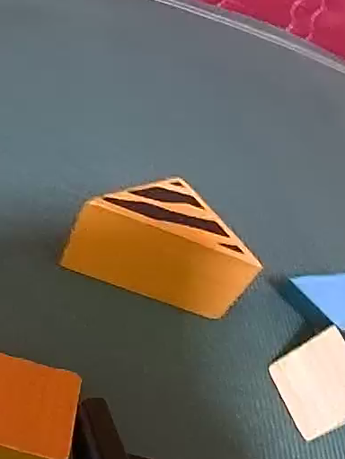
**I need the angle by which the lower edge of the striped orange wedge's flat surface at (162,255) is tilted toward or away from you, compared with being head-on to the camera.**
Away from me by 40 deg

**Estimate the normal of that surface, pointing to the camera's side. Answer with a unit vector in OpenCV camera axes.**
(0.01, 0.61, -0.79)

